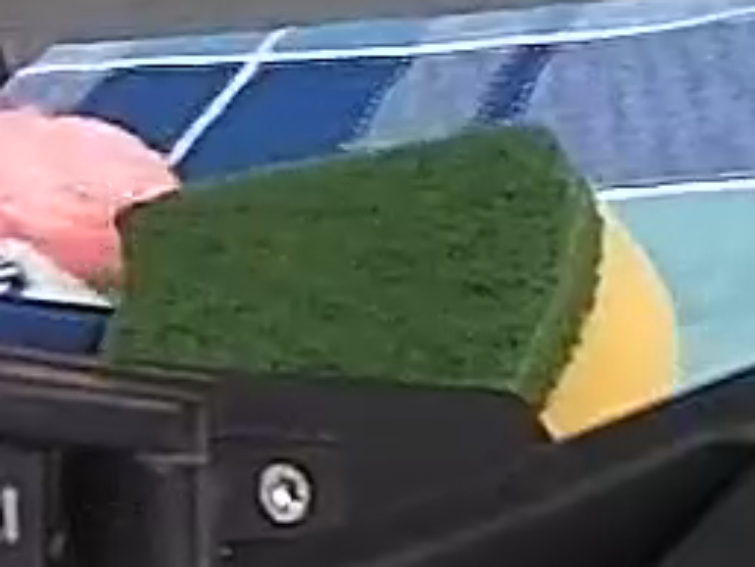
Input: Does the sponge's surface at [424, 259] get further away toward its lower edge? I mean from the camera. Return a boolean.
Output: False
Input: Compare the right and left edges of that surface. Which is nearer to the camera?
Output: Right
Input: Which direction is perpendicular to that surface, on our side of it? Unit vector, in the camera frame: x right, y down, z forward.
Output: [-0.47, -0.60, -0.65]
